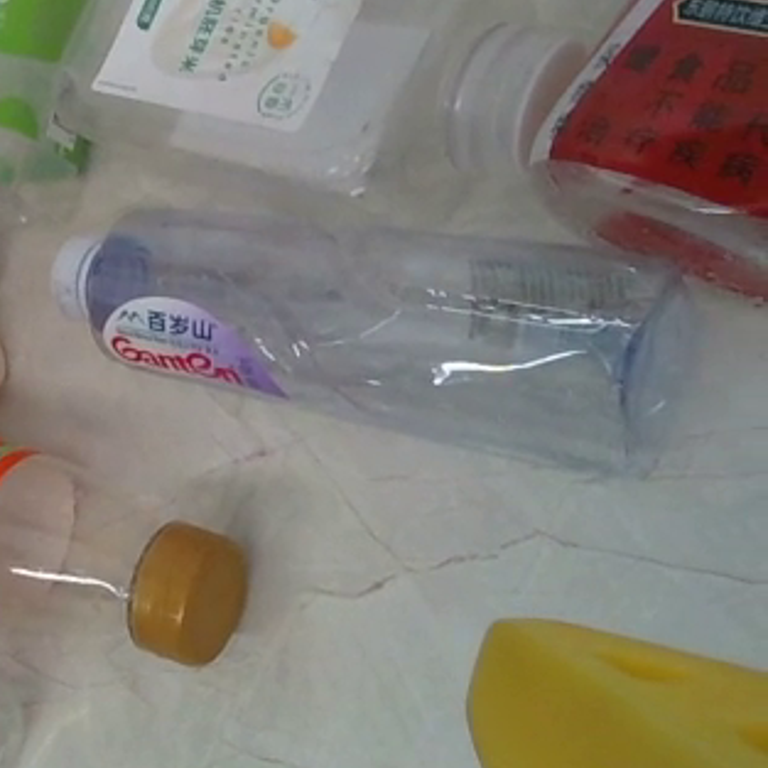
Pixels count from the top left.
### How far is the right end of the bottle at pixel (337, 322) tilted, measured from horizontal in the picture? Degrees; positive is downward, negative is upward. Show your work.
Ends: right (683, 386); left (54, 270)
Result: 10

